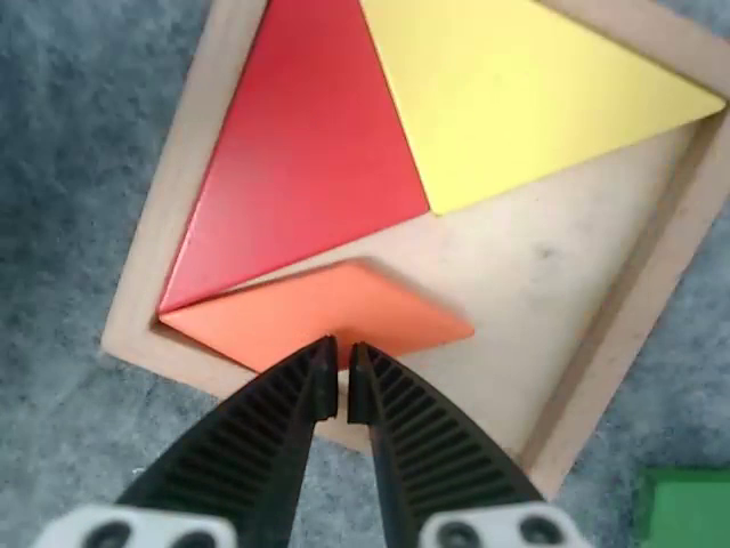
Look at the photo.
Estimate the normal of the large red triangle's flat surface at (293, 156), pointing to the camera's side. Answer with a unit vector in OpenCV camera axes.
(0.02, 0.23, -0.97)
